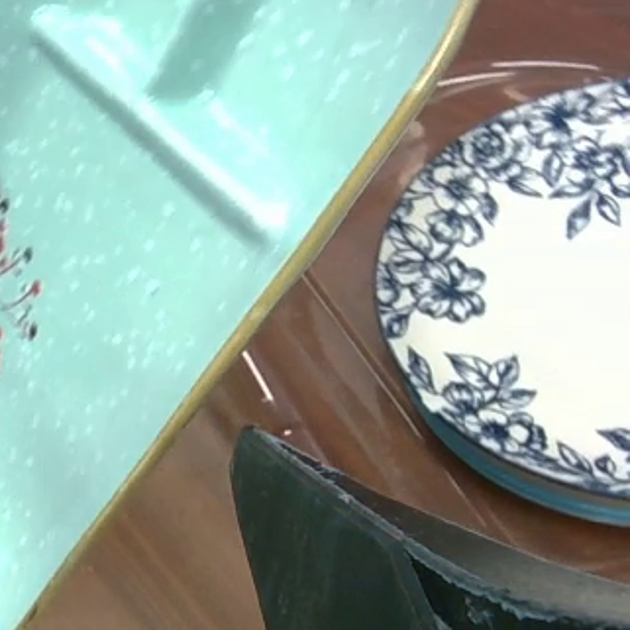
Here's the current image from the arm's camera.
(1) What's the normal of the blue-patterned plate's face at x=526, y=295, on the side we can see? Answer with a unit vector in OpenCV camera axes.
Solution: (-0.10, -0.42, -0.90)
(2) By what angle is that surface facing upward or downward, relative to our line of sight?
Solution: 26° upward
